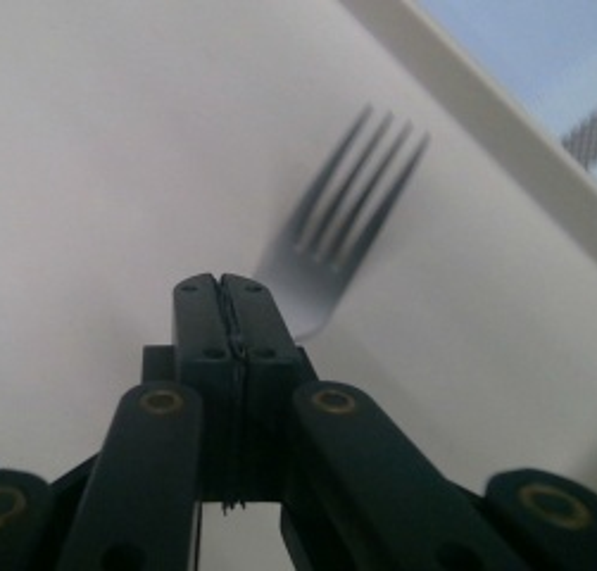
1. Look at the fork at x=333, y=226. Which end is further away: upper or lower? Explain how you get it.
Ends: upper x=400, y=118; lower x=272, y=324
Axis, lower to upper (right, down, forward): (0.51, -0.84, 0.21)
Result: upper
